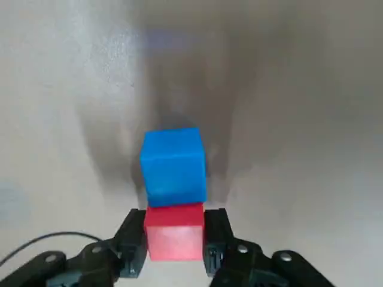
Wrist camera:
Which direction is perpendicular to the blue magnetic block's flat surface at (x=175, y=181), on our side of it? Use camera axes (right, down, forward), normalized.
[0.07, 0.39, -0.92]

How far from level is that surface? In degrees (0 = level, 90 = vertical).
3°

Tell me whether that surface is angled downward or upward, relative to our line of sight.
downward

